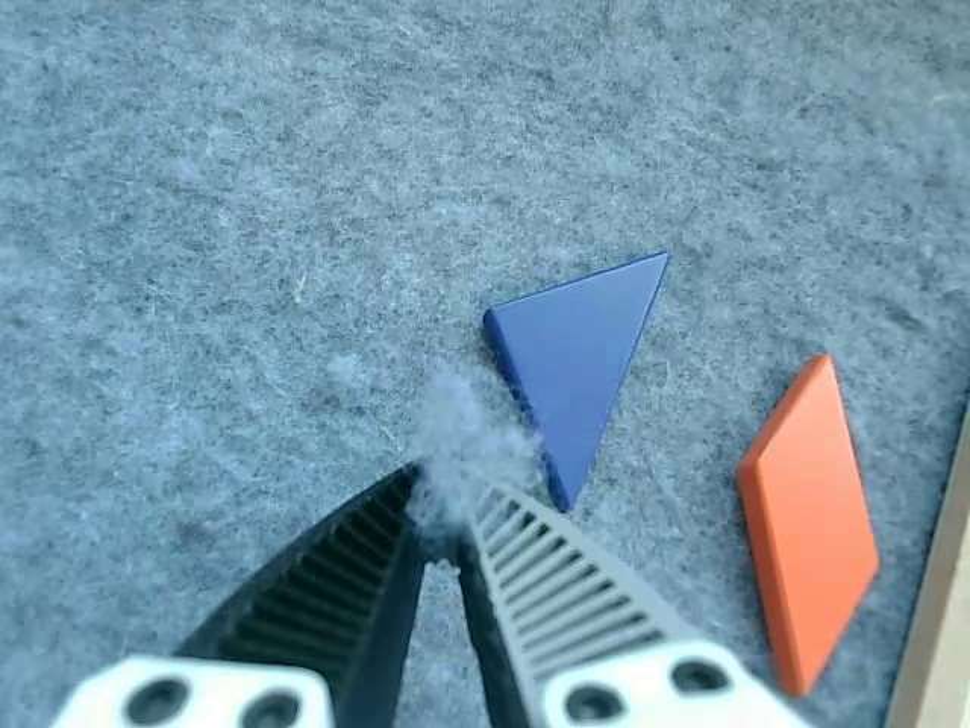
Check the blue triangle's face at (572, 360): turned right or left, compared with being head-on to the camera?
right

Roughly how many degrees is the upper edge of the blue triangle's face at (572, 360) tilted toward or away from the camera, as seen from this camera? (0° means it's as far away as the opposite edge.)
13° away

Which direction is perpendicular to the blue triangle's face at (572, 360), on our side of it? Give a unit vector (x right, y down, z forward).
(0.15, -0.21, -0.96)

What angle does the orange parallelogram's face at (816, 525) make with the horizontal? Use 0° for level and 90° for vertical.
2°

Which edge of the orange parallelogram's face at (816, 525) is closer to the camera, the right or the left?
left

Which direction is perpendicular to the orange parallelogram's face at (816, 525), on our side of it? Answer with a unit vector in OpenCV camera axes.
(0.17, -0.22, -0.96)

